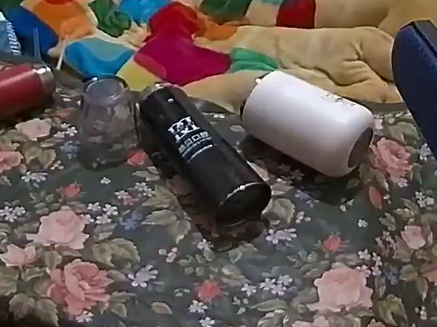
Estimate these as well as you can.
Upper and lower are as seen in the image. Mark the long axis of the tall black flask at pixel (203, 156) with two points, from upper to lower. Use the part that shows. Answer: (153, 90) and (254, 219)
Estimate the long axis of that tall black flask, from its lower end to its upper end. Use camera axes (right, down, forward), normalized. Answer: [-0.49, -0.64, 0.59]
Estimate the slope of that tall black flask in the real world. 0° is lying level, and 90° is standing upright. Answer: 2°
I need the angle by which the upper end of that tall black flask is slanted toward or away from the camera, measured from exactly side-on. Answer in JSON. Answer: {"direction": "away", "degrees": 39}
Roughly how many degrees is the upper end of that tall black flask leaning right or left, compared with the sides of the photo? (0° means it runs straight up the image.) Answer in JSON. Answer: {"direction": "left", "degrees": 38}
